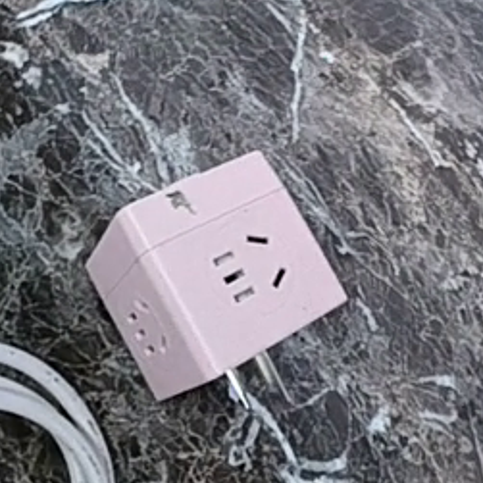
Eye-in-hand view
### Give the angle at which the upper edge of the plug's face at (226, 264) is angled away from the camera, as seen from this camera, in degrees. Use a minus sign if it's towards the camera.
19

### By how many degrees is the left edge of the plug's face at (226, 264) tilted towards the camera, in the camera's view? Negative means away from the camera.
23

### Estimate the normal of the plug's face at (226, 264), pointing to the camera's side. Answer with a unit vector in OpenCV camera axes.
(0.40, -0.33, -0.86)

